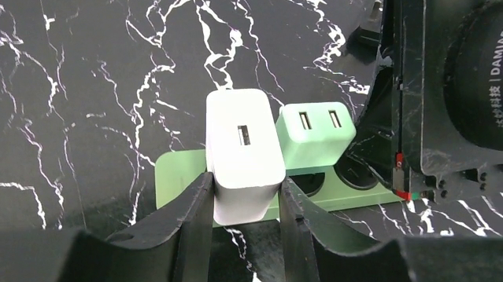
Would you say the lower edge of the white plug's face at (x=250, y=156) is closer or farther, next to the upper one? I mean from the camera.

Closer

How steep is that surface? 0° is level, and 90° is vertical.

4°

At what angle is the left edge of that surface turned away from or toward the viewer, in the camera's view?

7° toward

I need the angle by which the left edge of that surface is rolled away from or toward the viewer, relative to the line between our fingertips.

6° toward

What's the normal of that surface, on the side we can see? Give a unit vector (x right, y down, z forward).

(0.12, -0.47, -0.87)

